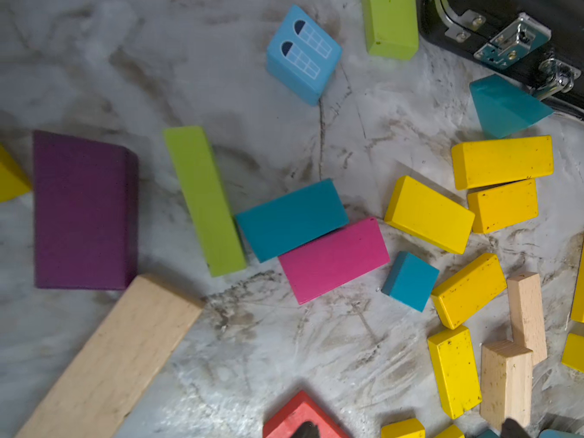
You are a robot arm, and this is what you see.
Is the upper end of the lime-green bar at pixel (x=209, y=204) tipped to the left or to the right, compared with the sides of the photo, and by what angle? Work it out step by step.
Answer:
Ends: upper (x=183, y=126); lower (x=230, y=272)
Result: To the left by 18°
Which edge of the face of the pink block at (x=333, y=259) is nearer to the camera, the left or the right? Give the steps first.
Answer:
Normal (right, down, forward): x=0.08, y=-0.03, z=-1.00
Result: The left edge
